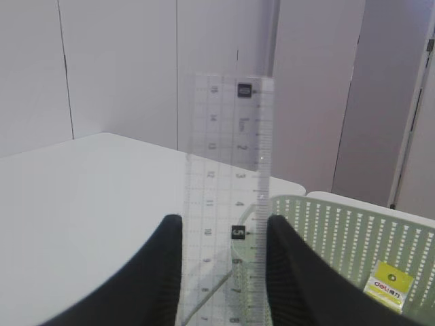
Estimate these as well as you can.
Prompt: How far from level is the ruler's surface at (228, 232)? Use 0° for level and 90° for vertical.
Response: 69 degrees

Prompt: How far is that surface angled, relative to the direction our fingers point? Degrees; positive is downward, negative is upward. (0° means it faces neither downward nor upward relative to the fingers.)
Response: -22

